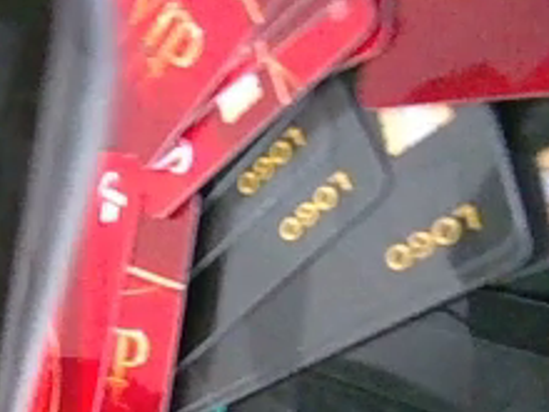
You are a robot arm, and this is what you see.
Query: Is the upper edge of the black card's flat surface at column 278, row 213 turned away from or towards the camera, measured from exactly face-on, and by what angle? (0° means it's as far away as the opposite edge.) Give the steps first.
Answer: Normal (right, down, forward): (-0.67, -0.14, -0.73)
Result: away from the camera by 11°
